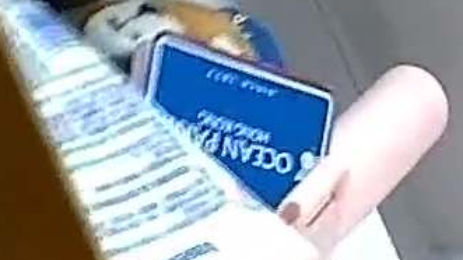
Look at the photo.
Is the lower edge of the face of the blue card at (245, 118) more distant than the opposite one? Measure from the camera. No
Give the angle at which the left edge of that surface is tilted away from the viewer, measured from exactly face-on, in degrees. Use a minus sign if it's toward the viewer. -36
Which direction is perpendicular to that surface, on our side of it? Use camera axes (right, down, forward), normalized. (0.56, -0.14, -0.81)
